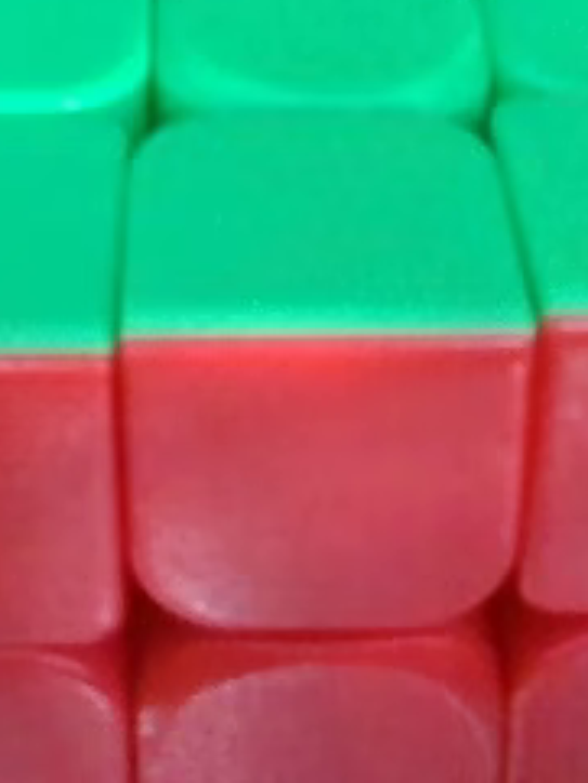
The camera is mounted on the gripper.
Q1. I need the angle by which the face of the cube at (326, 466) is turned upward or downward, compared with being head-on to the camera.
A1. 42 degrees downward

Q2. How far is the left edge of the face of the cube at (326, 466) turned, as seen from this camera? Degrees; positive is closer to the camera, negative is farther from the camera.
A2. 8

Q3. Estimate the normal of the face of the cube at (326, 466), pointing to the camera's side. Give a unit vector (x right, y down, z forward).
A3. [0.09, 0.63, -0.77]

